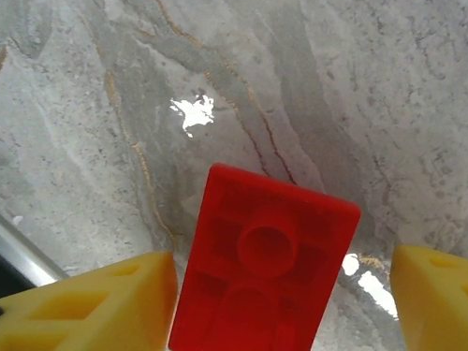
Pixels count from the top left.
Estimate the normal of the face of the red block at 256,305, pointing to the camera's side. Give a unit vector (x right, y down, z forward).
(-0.20, 0.32, -0.93)
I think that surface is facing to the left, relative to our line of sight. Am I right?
yep
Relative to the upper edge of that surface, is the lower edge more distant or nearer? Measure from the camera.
more distant
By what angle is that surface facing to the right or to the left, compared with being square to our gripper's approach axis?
5° to the left
